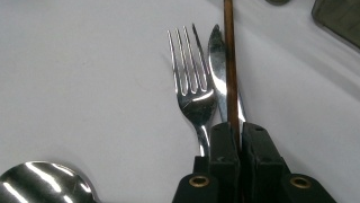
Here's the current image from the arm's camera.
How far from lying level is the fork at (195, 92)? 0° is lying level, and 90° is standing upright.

2 degrees.

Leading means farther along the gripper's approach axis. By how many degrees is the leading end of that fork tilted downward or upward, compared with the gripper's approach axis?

Up by 43 degrees.

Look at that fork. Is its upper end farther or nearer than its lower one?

Farther.

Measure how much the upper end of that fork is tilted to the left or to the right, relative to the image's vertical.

Left by 12 degrees.

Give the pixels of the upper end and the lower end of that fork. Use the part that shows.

(181, 26) and (208, 155)

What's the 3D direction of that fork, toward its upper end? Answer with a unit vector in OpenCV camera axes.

x=-0.14, y=-0.81, z=0.57

